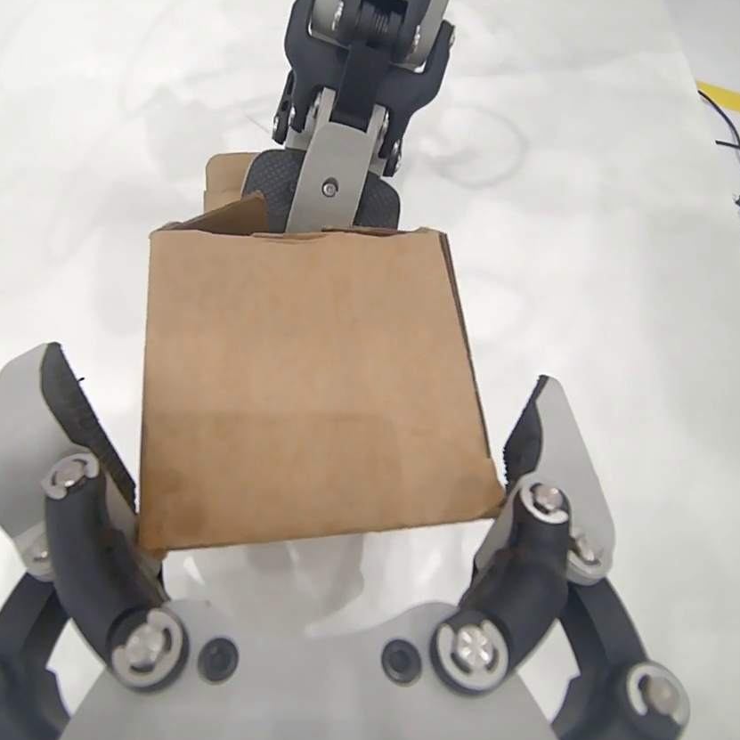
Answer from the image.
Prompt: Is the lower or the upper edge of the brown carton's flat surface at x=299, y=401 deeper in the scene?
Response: Upper.

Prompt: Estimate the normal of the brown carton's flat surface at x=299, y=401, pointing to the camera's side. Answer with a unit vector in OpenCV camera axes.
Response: [0.22, -0.33, -0.92]

